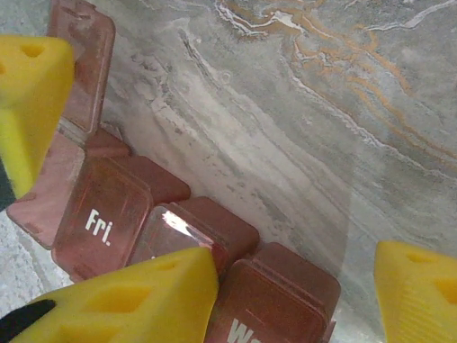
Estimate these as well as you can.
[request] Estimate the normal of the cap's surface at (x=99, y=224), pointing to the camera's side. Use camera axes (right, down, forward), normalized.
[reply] x=-0.45, y=0.06, z=-0.89
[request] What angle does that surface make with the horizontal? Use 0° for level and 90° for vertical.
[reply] 3°.
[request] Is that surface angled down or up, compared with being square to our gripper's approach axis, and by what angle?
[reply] 29° up.
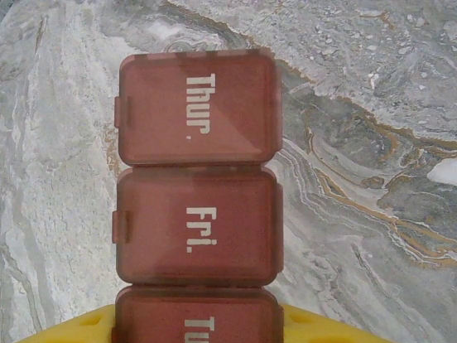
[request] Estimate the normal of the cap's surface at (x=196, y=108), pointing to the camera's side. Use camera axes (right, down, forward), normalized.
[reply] x=-0.01, y=-0.15, z=-0.99
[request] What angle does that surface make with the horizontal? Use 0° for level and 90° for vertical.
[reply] 26°.
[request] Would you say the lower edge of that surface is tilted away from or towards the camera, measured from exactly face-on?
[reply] Towards the camera.
